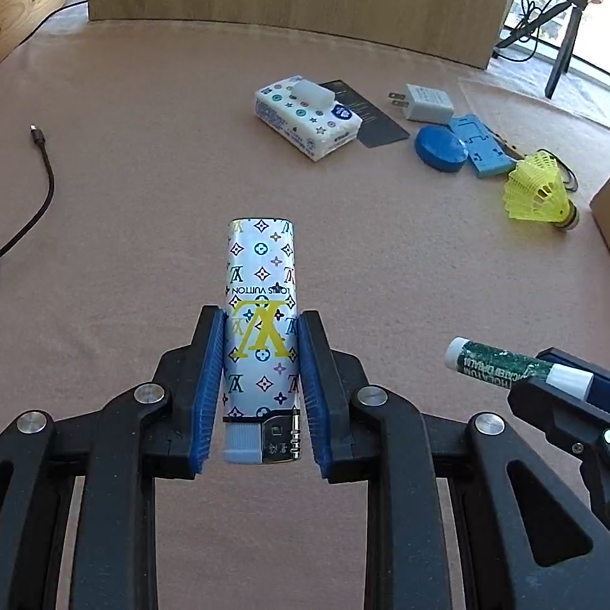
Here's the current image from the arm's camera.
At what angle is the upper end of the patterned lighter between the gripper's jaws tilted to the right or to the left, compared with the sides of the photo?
Left by 1 degree.
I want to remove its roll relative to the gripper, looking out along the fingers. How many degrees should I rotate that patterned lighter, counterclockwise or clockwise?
Turn it CW by 2 degrees.
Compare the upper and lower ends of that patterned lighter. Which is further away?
Upper.
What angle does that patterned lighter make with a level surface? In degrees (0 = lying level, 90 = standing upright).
9 degrees.
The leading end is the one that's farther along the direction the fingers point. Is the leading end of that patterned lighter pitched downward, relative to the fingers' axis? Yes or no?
No.
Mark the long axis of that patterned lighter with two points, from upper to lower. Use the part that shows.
(256, 218) and (262, 463)
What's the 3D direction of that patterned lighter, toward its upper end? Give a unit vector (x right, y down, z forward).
(-0.07, -0.96, 0.26)
